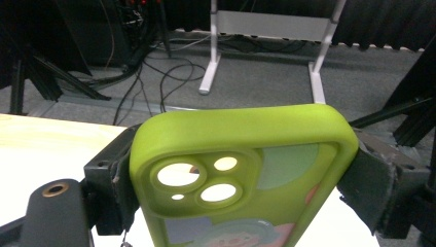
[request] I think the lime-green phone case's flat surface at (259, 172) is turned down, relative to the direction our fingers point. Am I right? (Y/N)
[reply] Y
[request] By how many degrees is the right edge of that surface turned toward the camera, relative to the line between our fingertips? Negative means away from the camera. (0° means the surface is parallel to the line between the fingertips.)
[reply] -8
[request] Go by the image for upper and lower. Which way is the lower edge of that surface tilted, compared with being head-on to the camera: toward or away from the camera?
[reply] Away from the camera
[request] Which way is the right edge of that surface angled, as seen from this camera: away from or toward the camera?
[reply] Away from the camera
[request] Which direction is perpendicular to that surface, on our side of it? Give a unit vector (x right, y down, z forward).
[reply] x=0.14, y=0.61, z=-0.78
